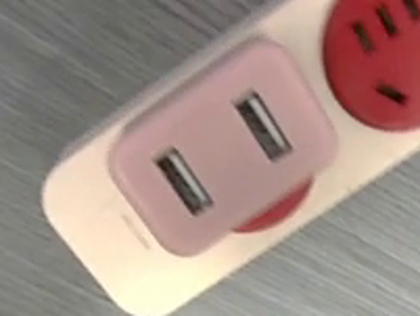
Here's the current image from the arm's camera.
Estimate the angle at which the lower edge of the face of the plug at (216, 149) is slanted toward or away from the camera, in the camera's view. away from the camera by 8 degrees
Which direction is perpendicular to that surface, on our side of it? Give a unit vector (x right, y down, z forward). [0.02, 0.14, -0.99]
